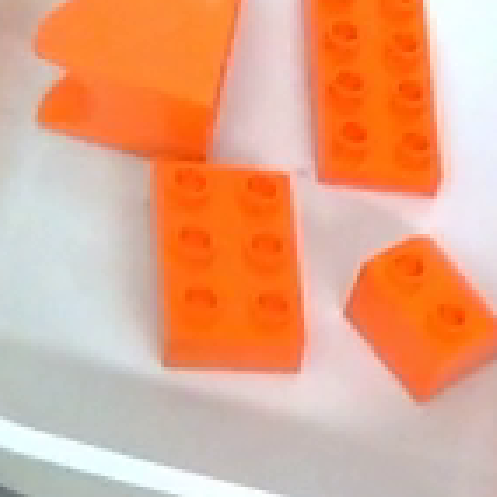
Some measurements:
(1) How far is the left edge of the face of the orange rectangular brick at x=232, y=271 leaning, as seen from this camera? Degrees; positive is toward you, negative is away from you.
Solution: 6
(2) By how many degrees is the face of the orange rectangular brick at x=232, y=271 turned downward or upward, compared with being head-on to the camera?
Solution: 26° up
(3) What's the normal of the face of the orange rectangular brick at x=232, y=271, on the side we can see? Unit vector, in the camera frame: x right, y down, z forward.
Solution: x=0.10, y=-0.45, z=-0.89
